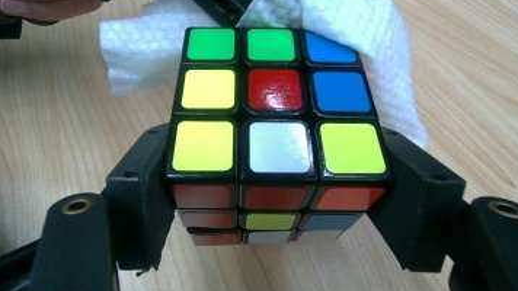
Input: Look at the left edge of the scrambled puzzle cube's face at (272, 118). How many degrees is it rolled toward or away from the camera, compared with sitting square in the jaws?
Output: 0°.
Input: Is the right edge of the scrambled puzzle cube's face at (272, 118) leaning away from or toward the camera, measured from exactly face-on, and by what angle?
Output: 7° away.
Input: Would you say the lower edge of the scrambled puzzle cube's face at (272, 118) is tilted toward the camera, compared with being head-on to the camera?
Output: Yes.
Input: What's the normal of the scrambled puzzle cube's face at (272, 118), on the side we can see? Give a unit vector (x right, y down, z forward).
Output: [0.07, -0.53, -0.84]
